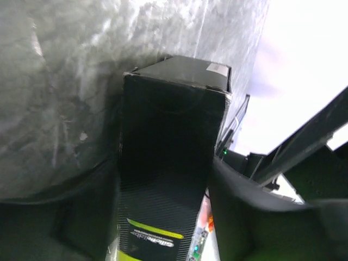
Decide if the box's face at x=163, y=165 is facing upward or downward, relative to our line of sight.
down
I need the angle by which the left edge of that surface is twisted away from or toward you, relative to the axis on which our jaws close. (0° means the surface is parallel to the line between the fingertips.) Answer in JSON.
{"direction": "away", "degrees": 7}
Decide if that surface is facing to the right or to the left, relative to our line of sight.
left
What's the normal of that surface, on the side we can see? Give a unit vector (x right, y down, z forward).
x=-0.13, y=0.38, z=-0.92
